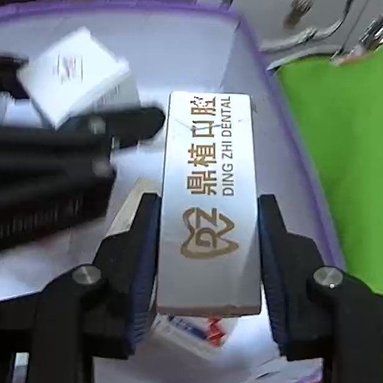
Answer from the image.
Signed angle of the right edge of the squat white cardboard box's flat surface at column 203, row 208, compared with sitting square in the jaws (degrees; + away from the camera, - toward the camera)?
2
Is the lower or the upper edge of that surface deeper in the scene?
upper
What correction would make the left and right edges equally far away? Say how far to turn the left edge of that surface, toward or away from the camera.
turn it 2° away from the camera
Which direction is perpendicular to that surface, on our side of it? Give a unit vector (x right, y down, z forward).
x=0.00, y=-0.42, z=-0.91
